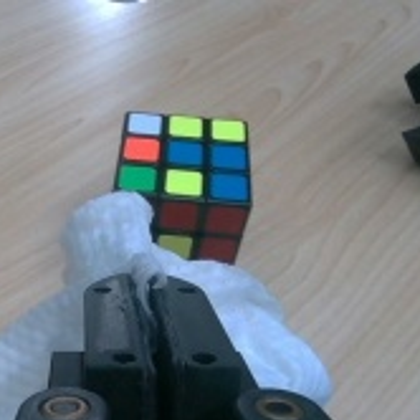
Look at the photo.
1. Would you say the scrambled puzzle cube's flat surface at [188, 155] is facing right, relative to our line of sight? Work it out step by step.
Normal (right, down, forward): (0.16, -0.71, -0.69)
Result: yes
